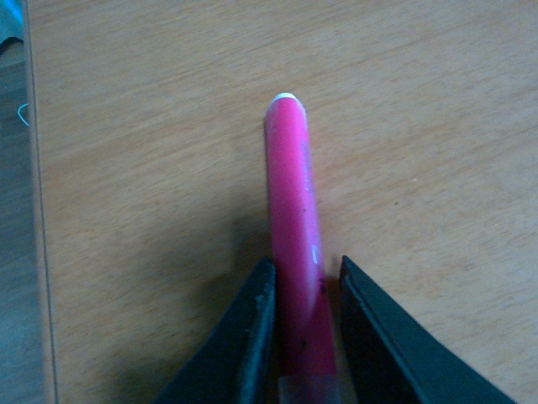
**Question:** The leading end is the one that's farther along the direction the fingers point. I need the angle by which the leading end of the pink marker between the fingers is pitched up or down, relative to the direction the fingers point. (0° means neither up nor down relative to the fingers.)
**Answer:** 33° up.

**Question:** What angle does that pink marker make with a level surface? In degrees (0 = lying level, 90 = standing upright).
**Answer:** 0°.

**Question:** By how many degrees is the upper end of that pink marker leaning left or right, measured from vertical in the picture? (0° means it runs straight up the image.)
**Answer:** 5° left.

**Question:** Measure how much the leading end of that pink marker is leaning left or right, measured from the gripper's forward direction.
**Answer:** 4° left.

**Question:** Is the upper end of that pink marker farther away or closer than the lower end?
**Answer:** Farther away.

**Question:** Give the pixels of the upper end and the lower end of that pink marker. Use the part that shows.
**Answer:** (283, 93) and (310, 403)

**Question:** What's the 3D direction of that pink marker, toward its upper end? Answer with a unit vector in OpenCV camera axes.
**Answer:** [-0.04, -0.88, 0.47]

